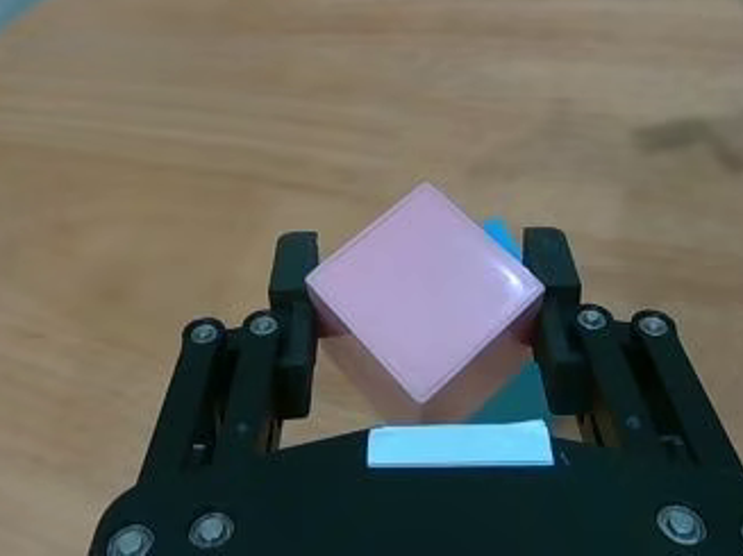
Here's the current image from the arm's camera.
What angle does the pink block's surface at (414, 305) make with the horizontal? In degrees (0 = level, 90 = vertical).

15°.

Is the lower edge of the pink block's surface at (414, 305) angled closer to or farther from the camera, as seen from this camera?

Closer.

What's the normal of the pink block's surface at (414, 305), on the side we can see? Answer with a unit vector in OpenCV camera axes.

x=-0.03, y=-0.44, z=-0.90

